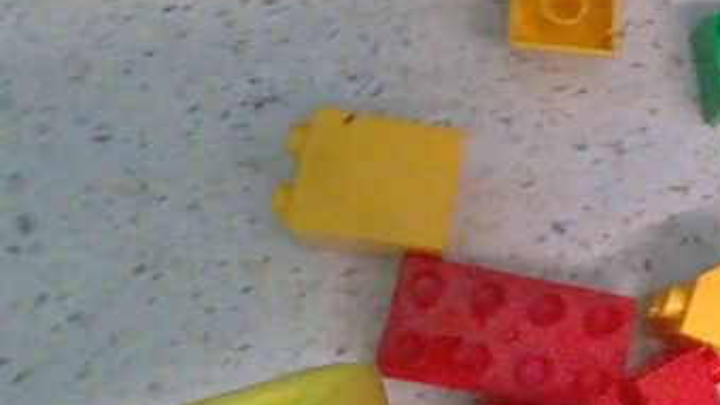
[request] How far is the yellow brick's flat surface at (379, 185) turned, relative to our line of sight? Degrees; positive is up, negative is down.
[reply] 11
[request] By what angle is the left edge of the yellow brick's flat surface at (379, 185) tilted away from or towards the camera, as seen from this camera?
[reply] away by 4°
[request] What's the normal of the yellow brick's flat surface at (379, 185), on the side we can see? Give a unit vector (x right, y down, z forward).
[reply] (-0.08, -0.17, -0.98)
